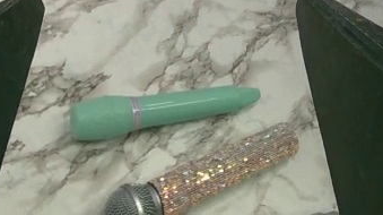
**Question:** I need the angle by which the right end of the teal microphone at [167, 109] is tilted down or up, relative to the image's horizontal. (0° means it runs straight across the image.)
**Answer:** up by 9 degrees

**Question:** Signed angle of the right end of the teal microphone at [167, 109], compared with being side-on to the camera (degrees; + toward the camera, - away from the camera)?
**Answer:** -26

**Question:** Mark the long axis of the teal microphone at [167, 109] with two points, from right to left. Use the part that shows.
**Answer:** [259, 93] and [71, 124]

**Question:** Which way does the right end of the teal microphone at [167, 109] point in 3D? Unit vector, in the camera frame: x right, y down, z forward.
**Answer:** x=0.87, y=-0.14, z=0.47

